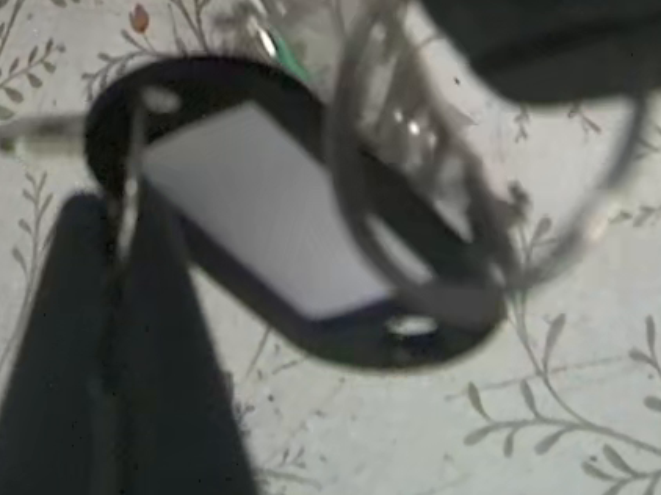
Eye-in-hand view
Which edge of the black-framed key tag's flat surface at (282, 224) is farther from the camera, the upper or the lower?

lower

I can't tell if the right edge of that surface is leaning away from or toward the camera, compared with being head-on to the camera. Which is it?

away

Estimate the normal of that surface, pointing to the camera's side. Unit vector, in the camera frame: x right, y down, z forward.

x=0.15, y=0.86, z=-0.48

